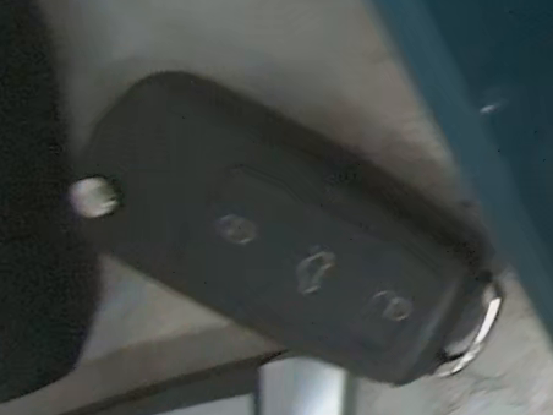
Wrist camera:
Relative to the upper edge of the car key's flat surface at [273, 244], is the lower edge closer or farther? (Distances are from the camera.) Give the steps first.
Normal (right, down, forward): [-0.46, 0.20, -0.86]
Result: farther
